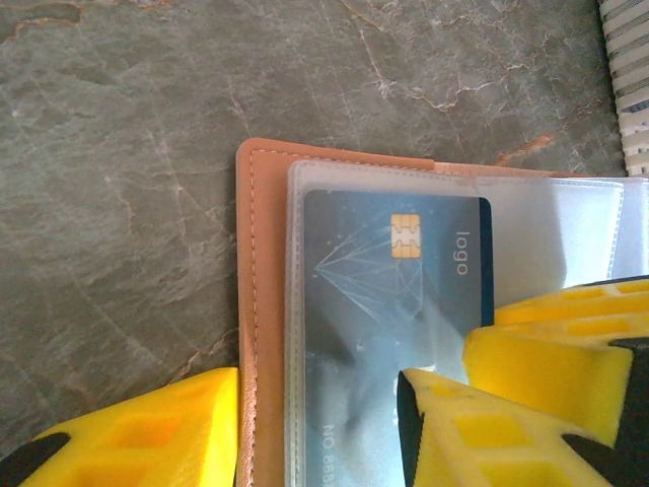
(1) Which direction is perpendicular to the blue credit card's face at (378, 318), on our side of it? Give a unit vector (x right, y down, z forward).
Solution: [0.30, -0.06, -0.95]
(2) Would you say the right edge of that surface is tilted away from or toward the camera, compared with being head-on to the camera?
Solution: away
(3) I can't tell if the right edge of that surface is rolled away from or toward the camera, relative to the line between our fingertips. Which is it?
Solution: away
